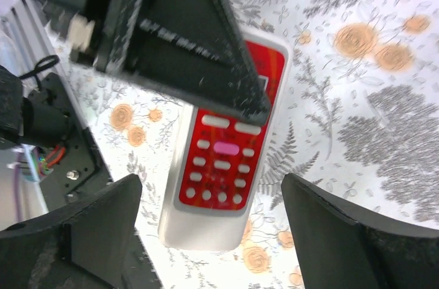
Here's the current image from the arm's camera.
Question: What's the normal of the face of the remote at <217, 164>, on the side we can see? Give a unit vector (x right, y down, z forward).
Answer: [0.28, 0.26, -0.93]

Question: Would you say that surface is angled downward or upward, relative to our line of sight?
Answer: Downward

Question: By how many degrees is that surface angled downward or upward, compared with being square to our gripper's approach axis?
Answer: 34° upward

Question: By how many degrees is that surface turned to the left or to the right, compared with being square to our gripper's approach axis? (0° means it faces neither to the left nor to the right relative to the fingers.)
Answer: 18° to the right

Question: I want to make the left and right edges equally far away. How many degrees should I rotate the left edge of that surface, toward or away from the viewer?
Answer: Turn it 17° away from the viewer

